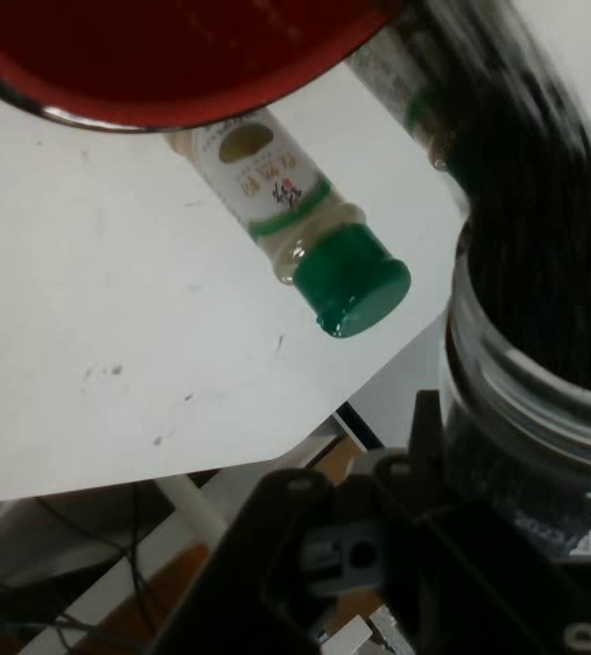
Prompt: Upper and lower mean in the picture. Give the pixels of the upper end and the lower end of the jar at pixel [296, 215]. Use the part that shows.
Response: [201, 105] and [384, 316]

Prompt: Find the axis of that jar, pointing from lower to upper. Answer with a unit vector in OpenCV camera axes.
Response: (-0.60, -0.73, 0.31)

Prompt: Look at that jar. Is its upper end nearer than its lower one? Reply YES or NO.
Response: NO

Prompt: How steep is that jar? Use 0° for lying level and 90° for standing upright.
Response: 89°

